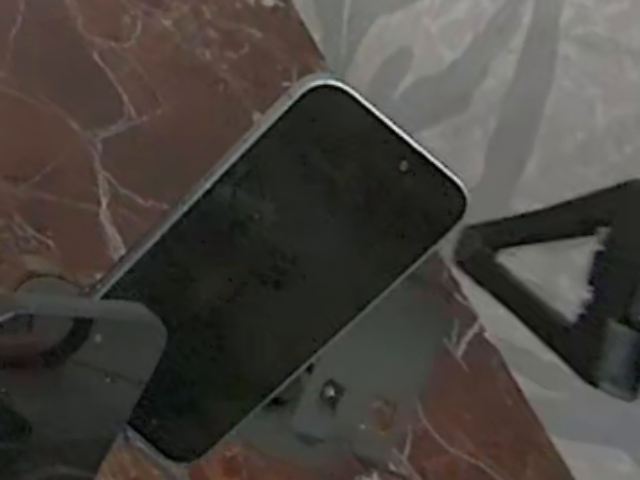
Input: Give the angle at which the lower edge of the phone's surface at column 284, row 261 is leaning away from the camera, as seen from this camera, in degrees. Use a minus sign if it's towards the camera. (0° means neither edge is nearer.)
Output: 28
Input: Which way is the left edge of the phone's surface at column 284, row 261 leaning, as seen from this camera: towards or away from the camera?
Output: Towards.
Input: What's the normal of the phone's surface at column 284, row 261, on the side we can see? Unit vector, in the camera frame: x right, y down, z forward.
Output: (0.21, 0.44, -0.87)
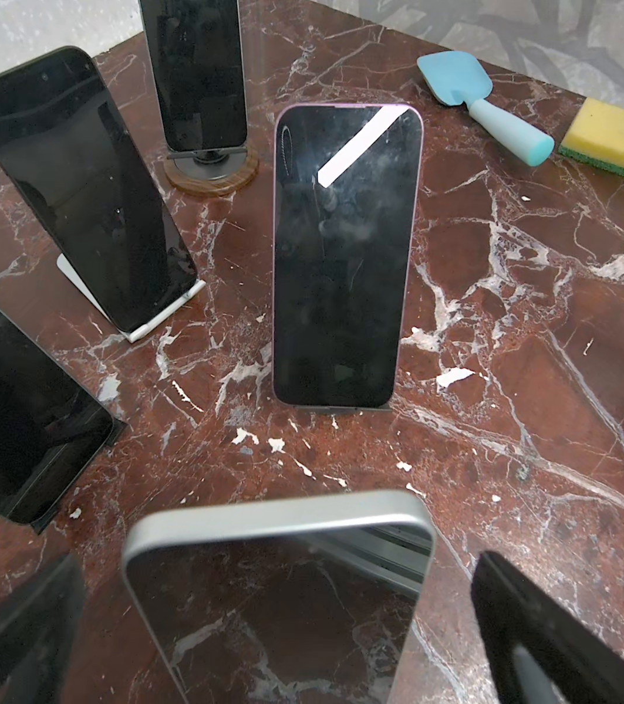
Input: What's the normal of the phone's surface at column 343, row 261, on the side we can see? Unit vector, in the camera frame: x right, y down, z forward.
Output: (0.03, 0.32, -0.95)
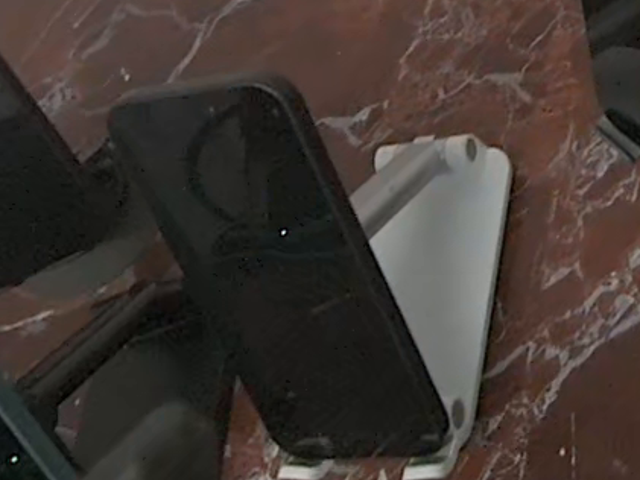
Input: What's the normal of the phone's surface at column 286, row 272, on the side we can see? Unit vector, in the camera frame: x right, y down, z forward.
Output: (-0.44, 0.64, -0.63)
